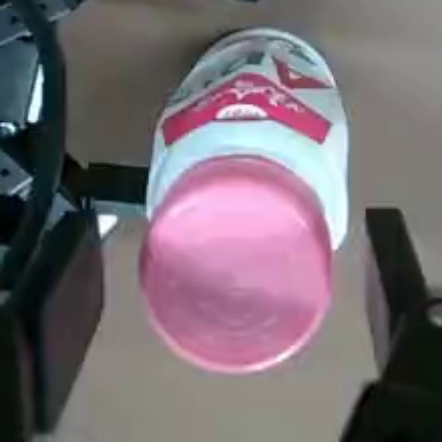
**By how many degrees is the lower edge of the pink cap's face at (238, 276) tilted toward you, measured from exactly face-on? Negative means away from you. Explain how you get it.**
Normal (right, down, forward): x=-0.09, y=0.20, z=-0.98
Result: -15

